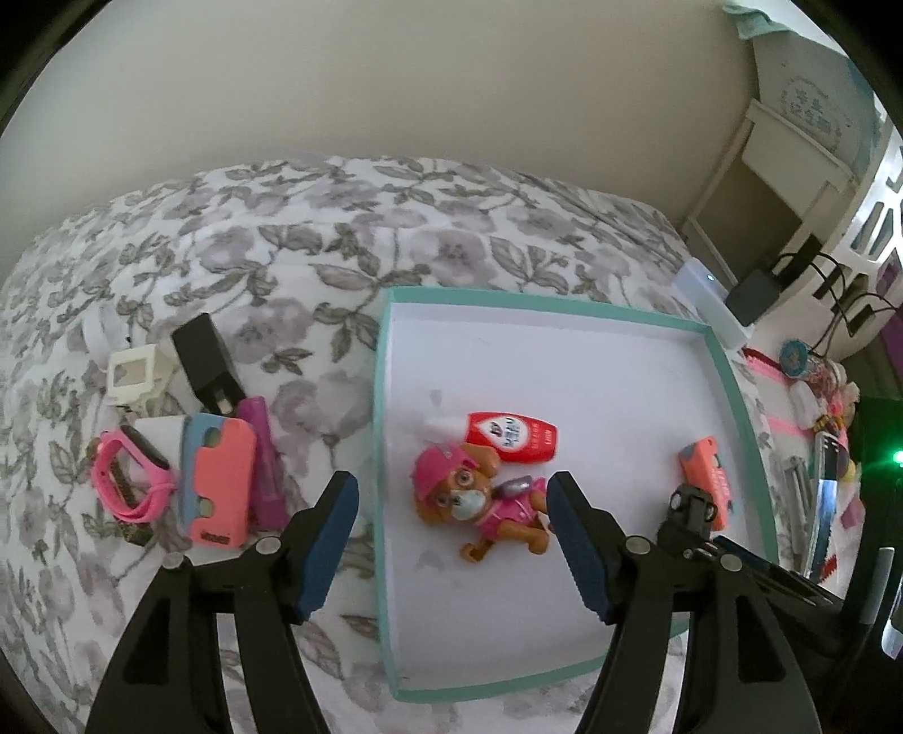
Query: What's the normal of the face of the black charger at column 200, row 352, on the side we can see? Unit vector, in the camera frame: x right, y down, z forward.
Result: [0.27, -0.46, -0.85]
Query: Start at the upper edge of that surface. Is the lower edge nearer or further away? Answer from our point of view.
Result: Nearer
